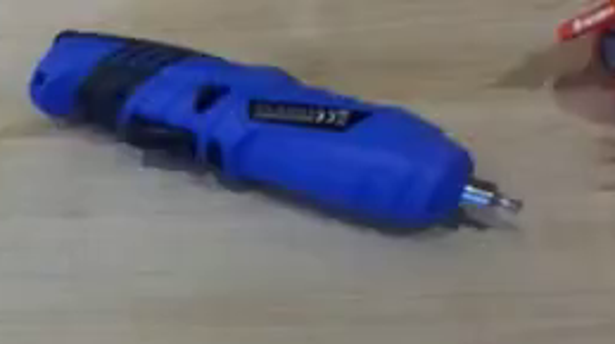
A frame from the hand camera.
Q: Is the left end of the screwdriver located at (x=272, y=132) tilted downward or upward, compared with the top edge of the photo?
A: Up
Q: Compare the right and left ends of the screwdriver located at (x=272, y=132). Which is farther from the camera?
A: Left
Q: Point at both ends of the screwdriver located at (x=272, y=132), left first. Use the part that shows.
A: (x=36, y=58) and (x=519, y=211)
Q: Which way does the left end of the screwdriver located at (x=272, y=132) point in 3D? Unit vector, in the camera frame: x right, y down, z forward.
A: (-0.93, -0.33, 0.18)
